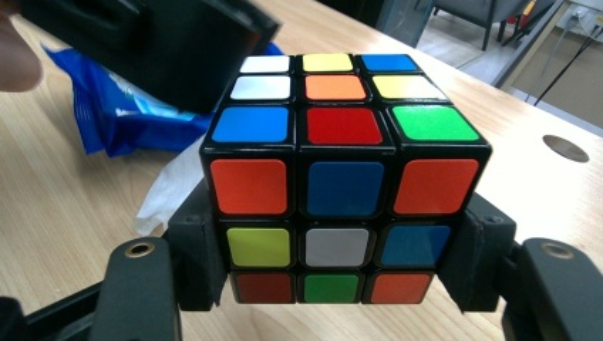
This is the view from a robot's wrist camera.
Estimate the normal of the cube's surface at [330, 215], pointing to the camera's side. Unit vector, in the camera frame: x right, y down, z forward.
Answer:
[0.01, 0.58, -0.82]
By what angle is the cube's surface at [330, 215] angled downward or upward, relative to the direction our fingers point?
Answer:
Down by 17 deg.
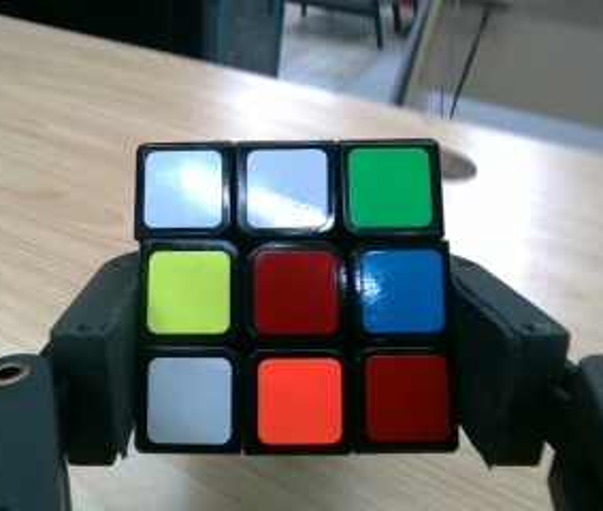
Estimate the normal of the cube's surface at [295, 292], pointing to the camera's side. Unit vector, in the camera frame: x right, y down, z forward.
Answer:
[0.07, -0.04, -1.00]
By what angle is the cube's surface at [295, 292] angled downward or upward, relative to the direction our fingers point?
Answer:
Up by 20 deg.
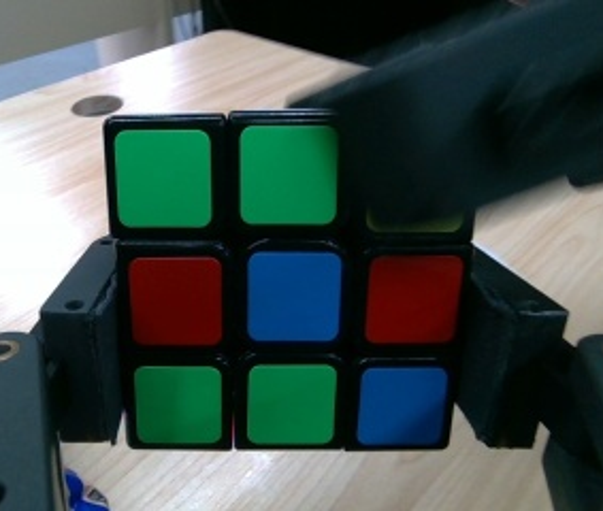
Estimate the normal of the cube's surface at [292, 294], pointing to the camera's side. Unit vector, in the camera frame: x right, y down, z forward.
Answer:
[0.08, 0.24, -0.97]
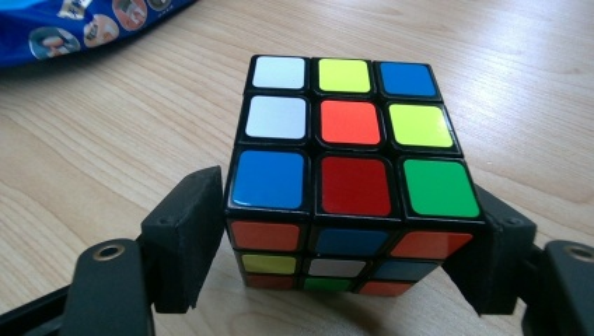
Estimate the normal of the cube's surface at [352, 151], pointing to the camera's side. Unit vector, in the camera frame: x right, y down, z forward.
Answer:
[0.06, -0.56, -0.83]
